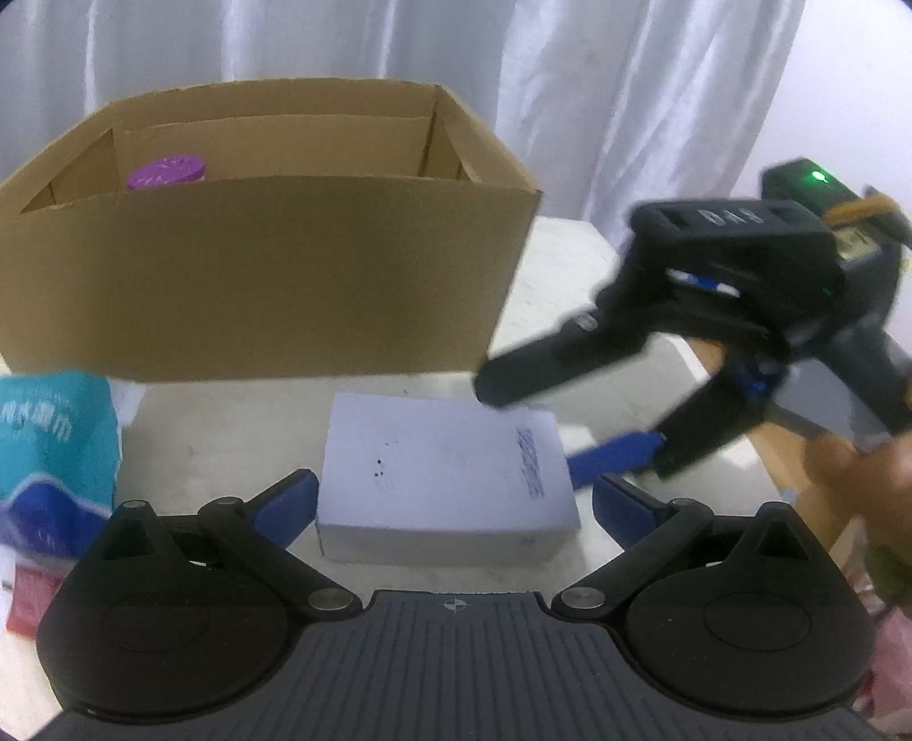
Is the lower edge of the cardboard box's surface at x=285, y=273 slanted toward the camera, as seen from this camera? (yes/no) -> no
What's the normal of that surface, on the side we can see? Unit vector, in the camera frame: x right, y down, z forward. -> (0.19, 0.73, -0.65)
